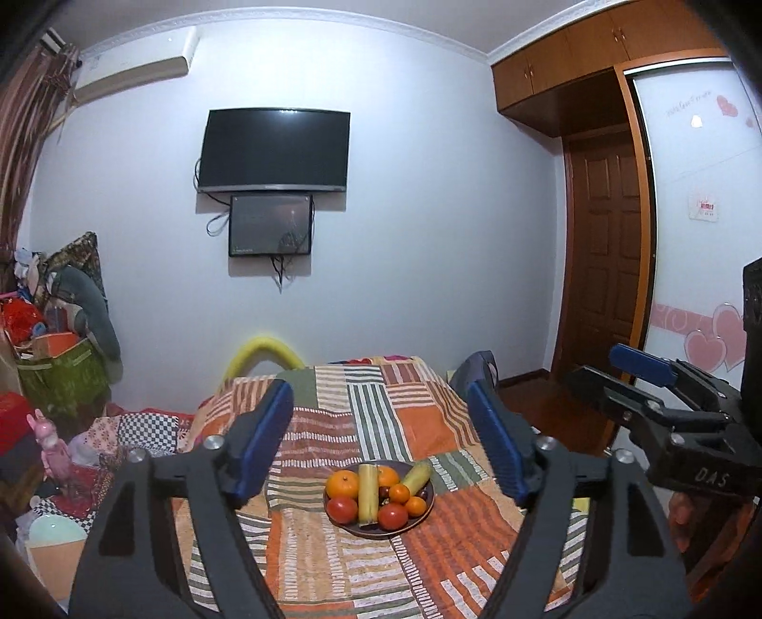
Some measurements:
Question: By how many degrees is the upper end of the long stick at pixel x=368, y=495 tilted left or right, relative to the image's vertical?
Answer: 1° right

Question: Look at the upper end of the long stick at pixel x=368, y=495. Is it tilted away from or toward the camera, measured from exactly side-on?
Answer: away from the camera

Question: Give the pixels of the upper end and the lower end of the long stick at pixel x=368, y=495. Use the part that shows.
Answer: x=369, y=463 and x=368, y=526

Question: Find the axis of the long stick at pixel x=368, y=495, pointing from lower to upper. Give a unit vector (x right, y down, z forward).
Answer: [0.00, -0.65, 0.76]

